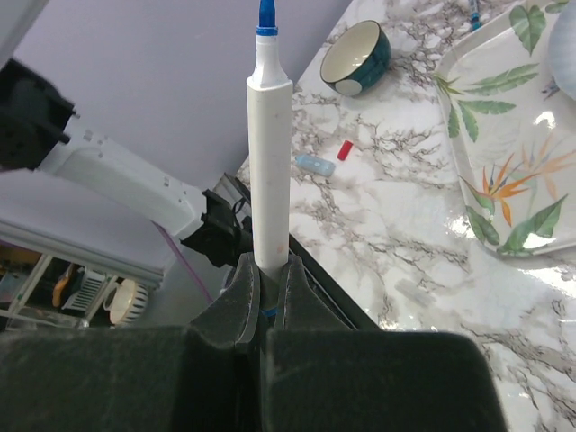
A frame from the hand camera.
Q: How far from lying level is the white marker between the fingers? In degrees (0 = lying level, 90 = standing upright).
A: 40 degrees
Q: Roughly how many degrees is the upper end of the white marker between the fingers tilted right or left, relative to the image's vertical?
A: 1 degree left
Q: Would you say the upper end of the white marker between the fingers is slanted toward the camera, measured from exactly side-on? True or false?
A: true
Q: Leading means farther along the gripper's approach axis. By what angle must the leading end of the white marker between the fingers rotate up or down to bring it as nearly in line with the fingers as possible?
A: turn it 75 degrees down
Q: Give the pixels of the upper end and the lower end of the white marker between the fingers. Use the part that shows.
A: (268, 0) and (271, 279)
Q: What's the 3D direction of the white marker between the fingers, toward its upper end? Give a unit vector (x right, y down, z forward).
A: [0.02, -0.83, -0.56]
